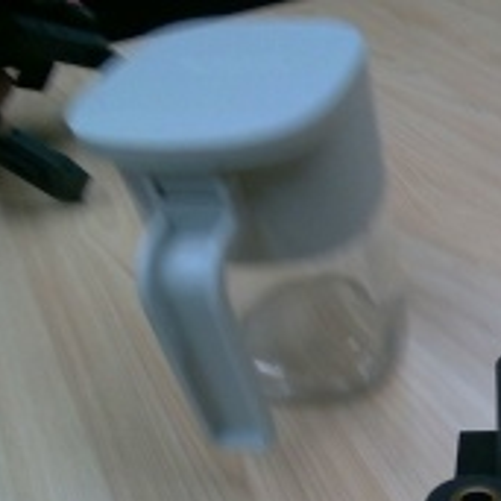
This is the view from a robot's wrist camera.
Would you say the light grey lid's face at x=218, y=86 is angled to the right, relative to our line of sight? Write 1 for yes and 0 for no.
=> 0
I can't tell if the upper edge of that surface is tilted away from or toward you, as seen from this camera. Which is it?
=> Away from me.
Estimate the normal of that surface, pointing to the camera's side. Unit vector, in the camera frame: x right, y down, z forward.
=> (-0.26, -0.77, -0.58)
